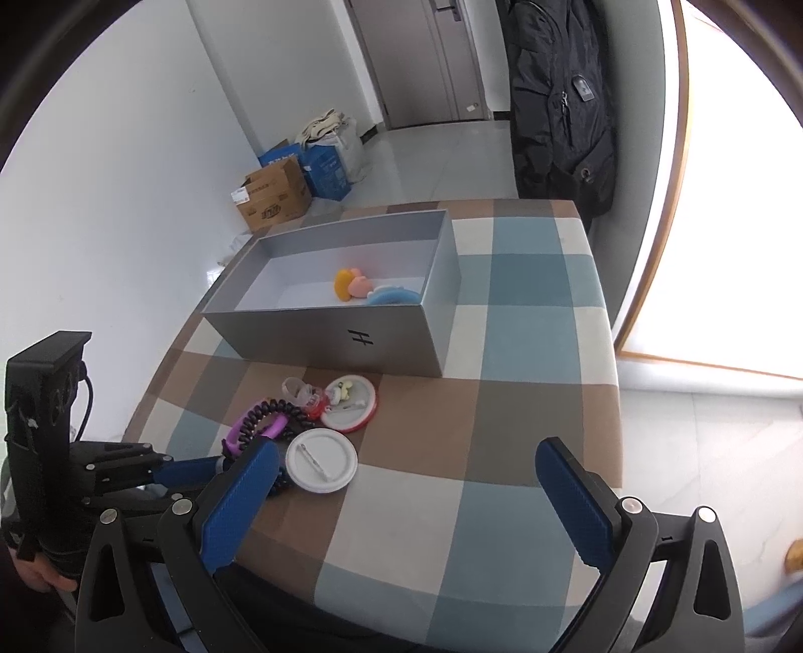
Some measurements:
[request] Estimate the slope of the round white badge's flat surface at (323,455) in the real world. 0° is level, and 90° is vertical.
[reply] 26 deg
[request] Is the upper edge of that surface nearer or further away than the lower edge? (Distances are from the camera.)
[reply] further away
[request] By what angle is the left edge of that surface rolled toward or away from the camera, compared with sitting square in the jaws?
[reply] toward the camera by 11 deg
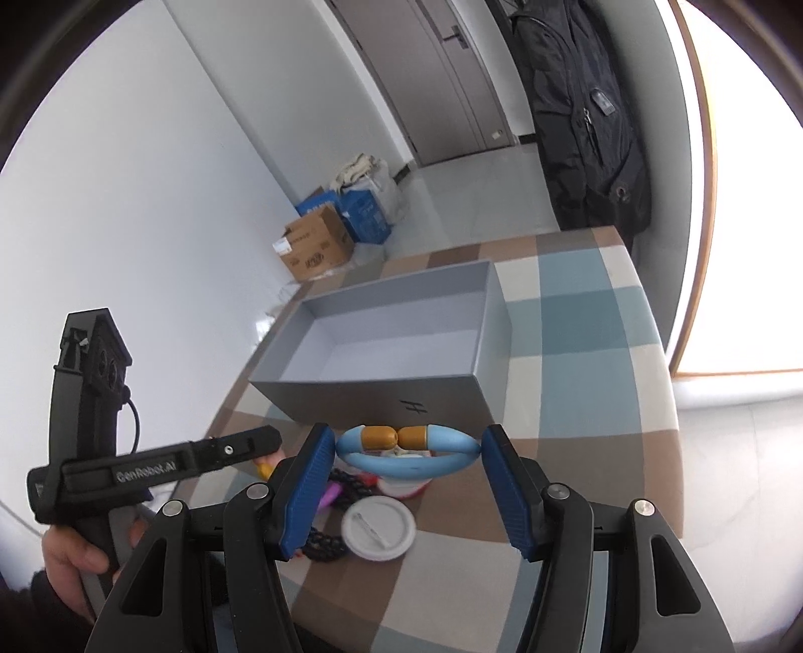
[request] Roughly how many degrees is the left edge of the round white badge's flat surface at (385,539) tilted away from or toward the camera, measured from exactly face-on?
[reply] away from the camera by 3 deg
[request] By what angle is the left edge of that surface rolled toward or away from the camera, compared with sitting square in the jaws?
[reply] toward the camera by 1 deg
